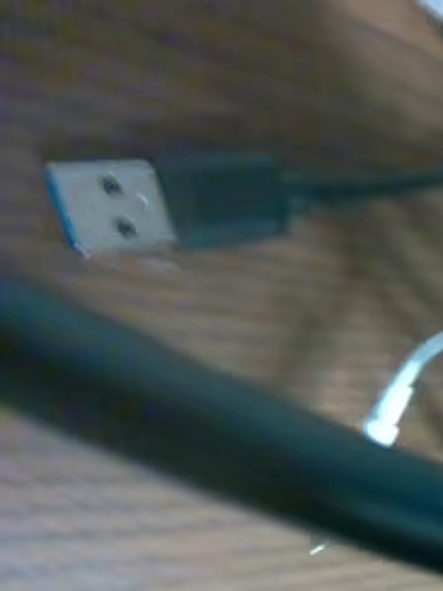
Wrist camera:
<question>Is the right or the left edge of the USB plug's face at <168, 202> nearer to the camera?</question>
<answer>left</answer>
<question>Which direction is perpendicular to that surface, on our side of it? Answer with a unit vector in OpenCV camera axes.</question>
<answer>x=0.41, y=0.06, z=-0.91</answer>
